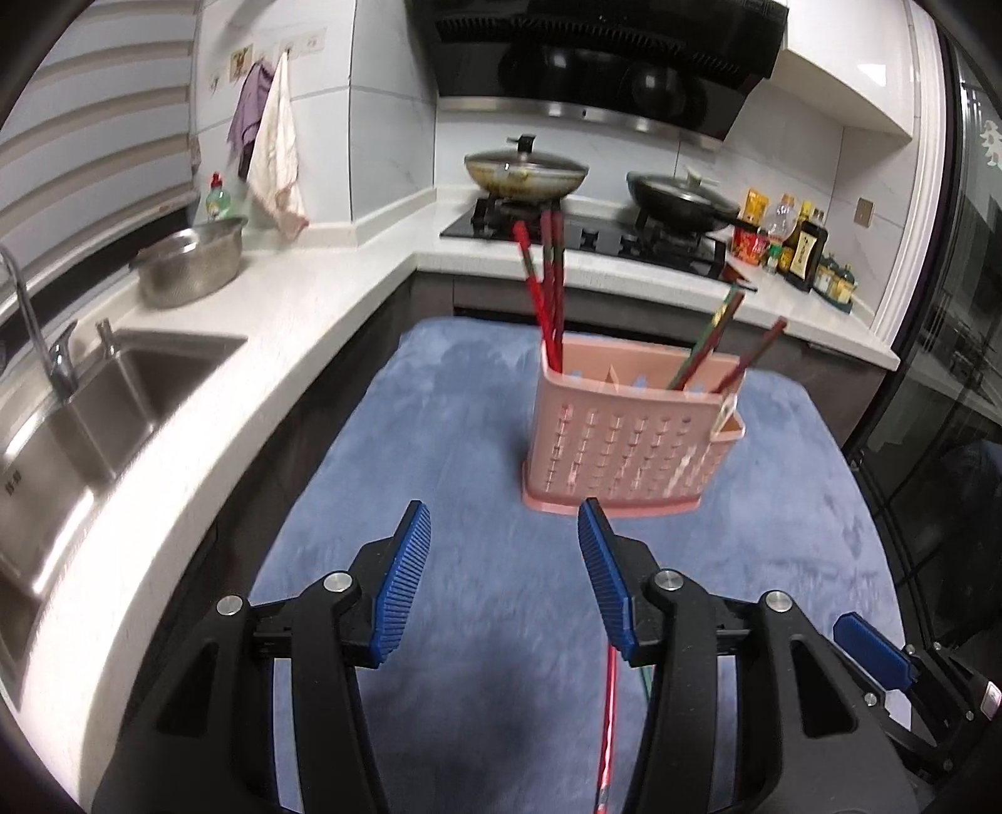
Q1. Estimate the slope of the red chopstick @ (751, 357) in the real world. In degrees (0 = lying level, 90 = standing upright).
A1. 65 degrees.

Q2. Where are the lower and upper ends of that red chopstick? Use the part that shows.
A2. (714, 394) and (786, 320)

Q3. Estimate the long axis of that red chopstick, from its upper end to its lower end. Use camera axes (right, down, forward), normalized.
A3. (-0.47, 0.63, 0.62)

